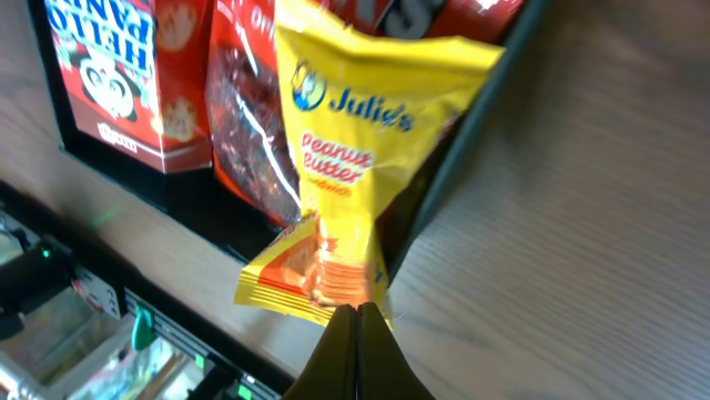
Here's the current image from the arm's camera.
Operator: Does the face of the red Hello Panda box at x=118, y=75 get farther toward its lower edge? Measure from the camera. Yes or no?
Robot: yes
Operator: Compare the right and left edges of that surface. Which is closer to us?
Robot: right
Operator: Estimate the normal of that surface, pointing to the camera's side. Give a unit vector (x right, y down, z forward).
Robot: x=-0.35, y=0.55, z=-0.76
